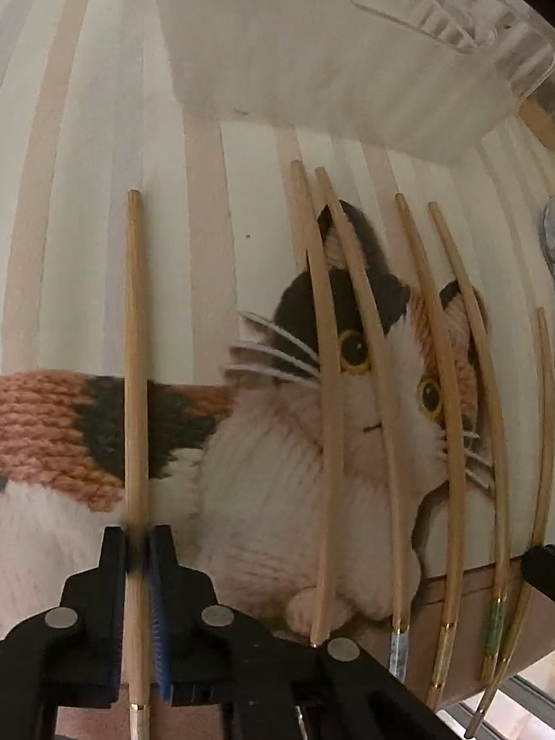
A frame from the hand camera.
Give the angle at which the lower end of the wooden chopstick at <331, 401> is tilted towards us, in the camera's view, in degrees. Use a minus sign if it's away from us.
6
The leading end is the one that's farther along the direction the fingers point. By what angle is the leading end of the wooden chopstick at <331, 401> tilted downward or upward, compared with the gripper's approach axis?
Up by 74°.
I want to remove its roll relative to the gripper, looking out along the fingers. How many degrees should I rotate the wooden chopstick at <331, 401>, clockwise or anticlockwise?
Turn it clockwise by 2°.
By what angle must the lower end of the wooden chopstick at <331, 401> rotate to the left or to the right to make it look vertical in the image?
Turn it left by 3°.
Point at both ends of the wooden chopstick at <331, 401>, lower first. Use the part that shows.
<318, 645> and <295, 160>
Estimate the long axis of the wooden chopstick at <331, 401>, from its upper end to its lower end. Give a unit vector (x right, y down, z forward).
(0.05, 0.99, -0.15)
